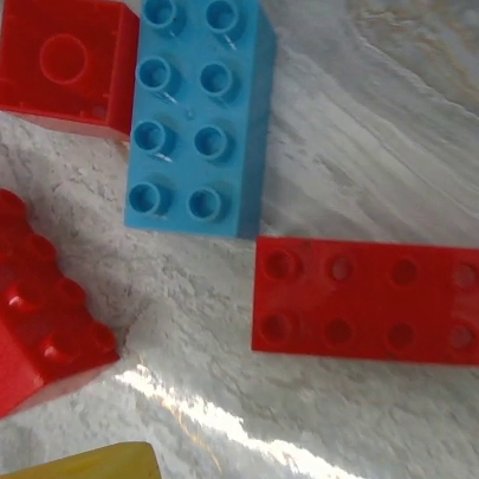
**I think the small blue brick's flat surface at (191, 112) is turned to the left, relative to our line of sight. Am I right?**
yes

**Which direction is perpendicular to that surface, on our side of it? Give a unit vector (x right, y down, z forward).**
x=-0.31, y=-0.06, z=-0.95

